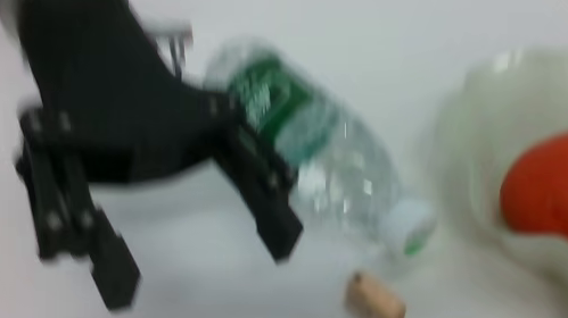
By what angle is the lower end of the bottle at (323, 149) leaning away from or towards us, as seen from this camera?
23° towards

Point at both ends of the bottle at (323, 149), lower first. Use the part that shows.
(418, 252) and (226, 45)

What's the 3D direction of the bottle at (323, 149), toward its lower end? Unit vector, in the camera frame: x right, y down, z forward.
(0.61, 0.69, -0.40)

